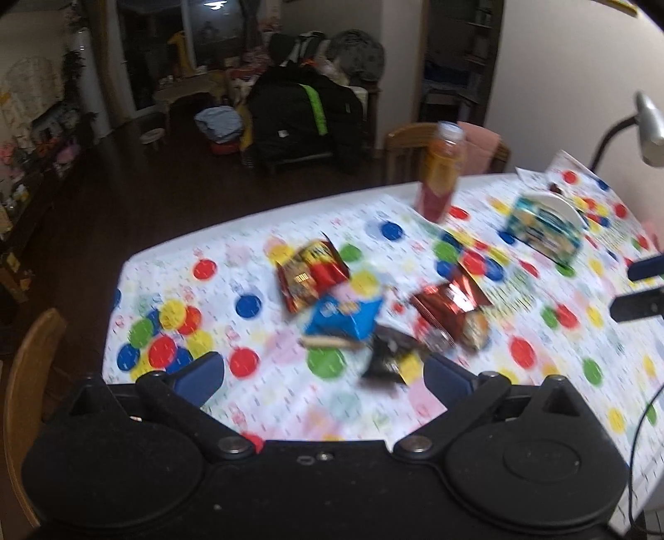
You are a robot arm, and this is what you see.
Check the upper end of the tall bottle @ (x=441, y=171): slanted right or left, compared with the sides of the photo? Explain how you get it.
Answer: Ends: upper (x=453, y=123); lower (x=428, y=220)
Result: Right.
